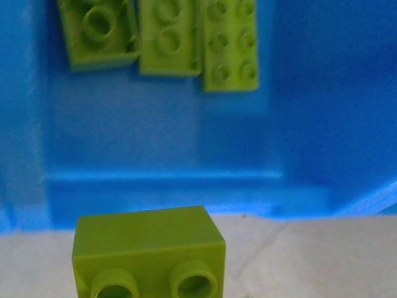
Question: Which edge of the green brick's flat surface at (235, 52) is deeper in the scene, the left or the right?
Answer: Right

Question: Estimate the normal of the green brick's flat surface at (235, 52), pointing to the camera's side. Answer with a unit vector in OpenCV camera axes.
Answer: (0.37, 0.03, -0.93)

